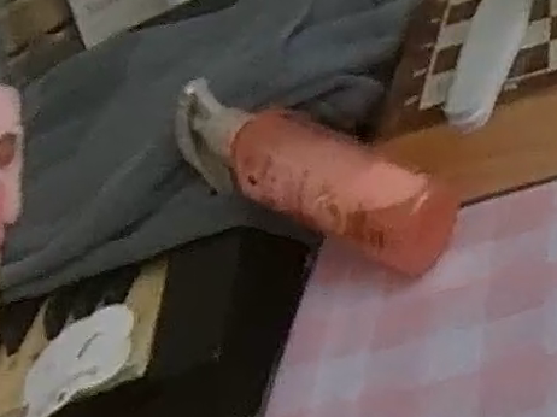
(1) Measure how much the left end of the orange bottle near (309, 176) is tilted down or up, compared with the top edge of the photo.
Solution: 25° up.
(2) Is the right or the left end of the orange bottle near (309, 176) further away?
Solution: Left.
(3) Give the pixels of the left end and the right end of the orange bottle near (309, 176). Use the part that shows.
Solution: (173, 110) and (450, 241)
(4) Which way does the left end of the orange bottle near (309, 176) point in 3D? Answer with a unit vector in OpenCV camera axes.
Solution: x=-0.70, y=-0.33, z=0.63
